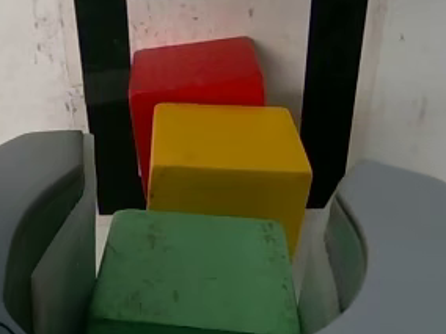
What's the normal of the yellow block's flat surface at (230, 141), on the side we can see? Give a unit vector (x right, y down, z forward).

(0.11, -0.87, -0.48)

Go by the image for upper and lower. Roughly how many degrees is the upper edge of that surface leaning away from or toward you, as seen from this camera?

away from me by 63°

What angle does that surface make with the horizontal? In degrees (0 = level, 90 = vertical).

89°

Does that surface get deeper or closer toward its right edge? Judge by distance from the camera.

deeper

